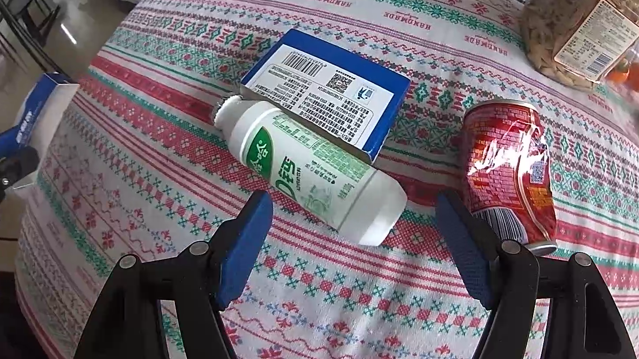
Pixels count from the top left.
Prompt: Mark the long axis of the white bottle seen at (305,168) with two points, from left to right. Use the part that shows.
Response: (223,102) and (391,228)

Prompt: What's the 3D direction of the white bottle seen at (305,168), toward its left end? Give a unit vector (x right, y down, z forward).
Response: [-0.79, -0.58, 0.22]

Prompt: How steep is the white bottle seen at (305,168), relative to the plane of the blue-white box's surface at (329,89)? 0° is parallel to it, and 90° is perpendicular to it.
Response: 1°.

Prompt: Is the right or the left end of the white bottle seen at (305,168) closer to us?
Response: The right end.

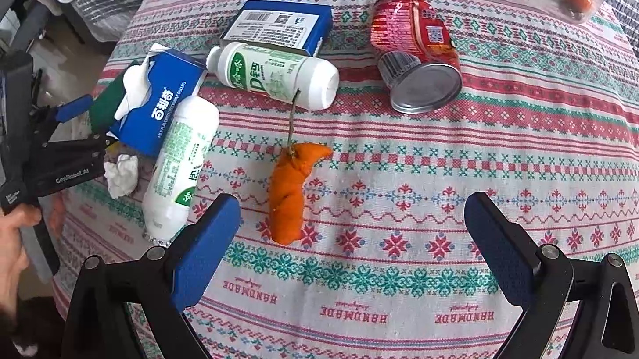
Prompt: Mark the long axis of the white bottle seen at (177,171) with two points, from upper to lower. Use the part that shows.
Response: (205,100) and (156,244)

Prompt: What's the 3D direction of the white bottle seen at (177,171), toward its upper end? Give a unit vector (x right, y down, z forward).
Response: [0.26, -0.95, 0.15]

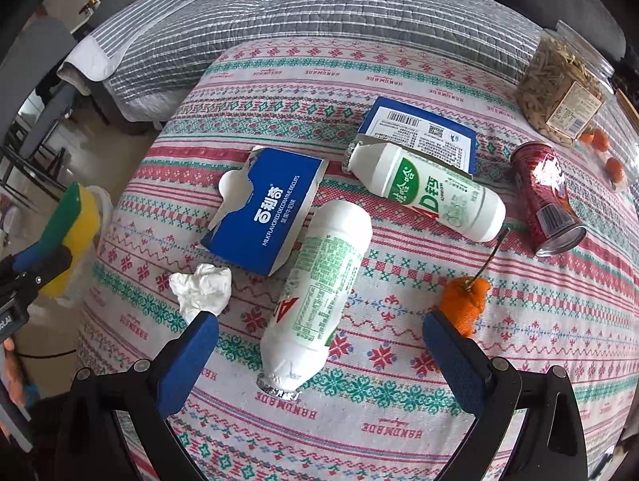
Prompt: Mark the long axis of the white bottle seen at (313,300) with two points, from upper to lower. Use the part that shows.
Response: (352,203) and (273,396)

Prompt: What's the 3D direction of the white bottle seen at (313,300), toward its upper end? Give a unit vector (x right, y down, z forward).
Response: [0.38, -0.88, 0.28]

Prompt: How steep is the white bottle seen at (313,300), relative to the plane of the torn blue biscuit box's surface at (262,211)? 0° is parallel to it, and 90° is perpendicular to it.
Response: 0°.

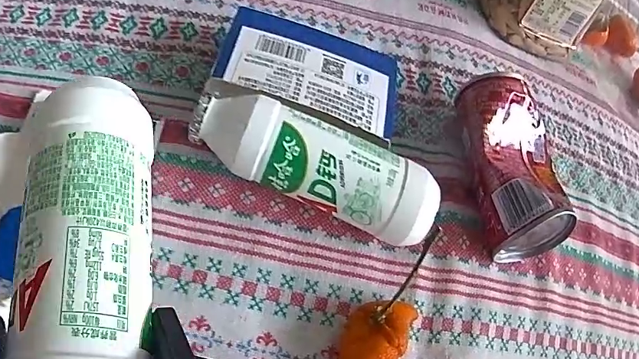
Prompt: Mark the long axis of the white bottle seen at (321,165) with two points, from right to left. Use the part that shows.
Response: (434,219) and (204,117)

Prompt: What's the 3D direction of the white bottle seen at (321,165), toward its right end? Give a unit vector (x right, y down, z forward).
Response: [0.92, 0.38, 0.11]

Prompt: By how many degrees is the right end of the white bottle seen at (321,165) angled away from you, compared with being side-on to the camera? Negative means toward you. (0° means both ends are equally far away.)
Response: 6

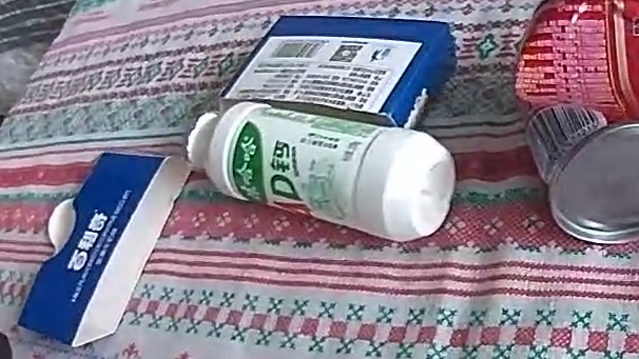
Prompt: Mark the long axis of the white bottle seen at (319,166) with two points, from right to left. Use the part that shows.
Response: (451,199) and (189,134)

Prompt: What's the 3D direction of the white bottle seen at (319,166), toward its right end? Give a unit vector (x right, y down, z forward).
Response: [0.79, 0.21, -0.57]

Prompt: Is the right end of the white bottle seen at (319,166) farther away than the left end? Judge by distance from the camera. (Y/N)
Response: N

